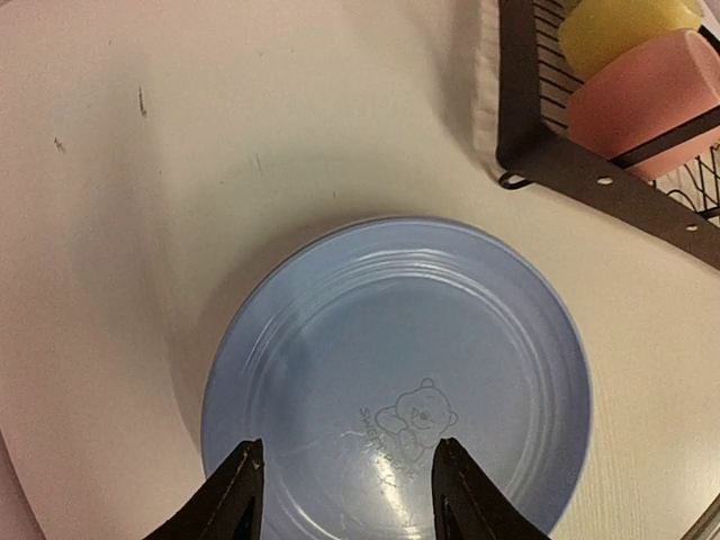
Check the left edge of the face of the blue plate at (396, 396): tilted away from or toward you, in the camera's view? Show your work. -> Normal (right, down, forward): x=0.21, y=-0.16, z=-0.97
Result: Toward.
